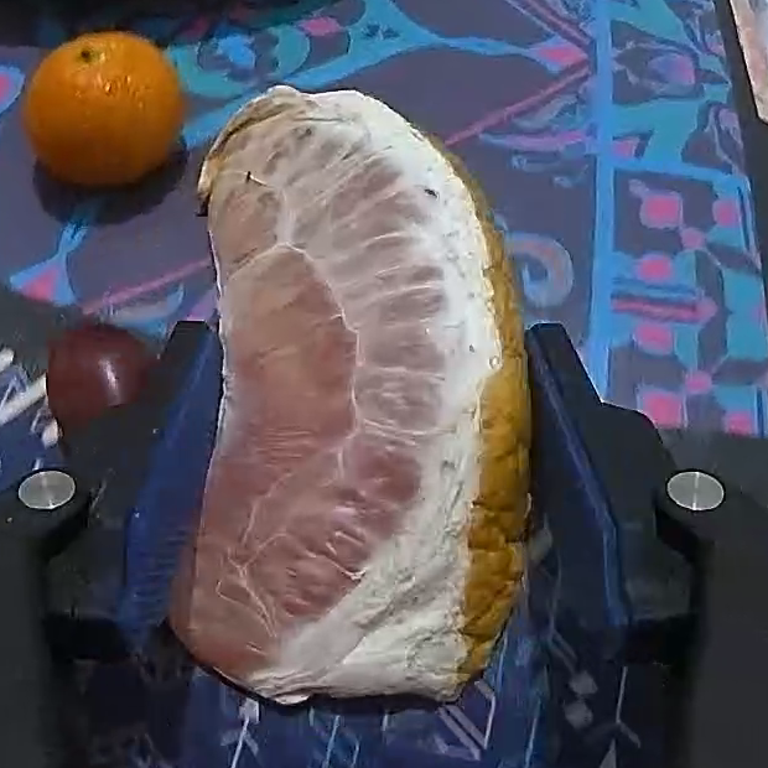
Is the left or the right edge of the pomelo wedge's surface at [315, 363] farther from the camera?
left
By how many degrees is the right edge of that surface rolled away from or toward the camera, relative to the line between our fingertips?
26° toward
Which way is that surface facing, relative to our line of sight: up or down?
up
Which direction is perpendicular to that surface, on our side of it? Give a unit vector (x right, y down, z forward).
x=-0.41, y=-0.34, z=-0.85
